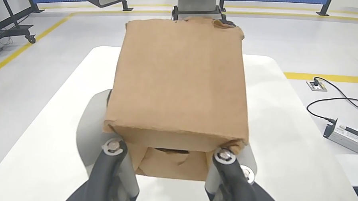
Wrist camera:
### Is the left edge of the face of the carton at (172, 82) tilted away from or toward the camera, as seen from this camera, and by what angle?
toward the camera by 3°

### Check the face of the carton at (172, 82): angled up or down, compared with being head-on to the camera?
up

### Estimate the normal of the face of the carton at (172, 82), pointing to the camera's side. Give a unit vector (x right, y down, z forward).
[0.07, -0.53, -0.85]

